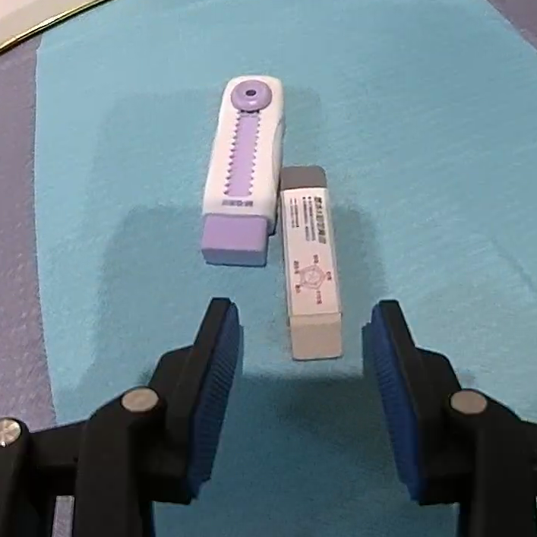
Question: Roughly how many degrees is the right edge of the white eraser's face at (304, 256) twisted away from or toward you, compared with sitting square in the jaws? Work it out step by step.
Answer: Normal (right, down, forward): x=-0.04, y=-0.42, z=-0.91
Line between the fingertips: x=1.00, y=0.01, z=-0.08
Result: Away from me by 2 deg.

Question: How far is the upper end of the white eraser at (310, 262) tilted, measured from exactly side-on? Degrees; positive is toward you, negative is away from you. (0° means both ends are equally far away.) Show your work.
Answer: Ends: upper (302, 165); lower (318, 359)
Axis, lower to upper (right, down, forward): x=-0.03, y=-0.92, z=0.40
Result: -25

